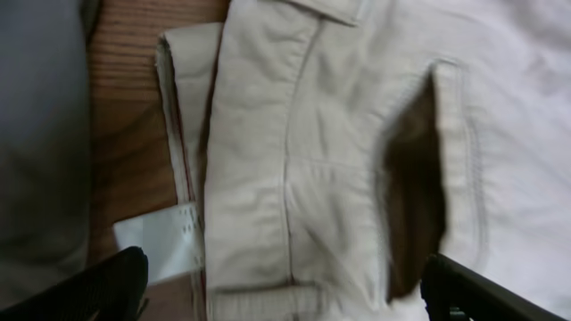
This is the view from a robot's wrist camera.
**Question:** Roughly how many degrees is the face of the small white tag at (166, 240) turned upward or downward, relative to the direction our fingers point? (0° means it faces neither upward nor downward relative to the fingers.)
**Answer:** 23° upward

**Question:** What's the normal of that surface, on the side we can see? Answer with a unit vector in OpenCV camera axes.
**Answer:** x=0.26, y=0.05, z=-0.96

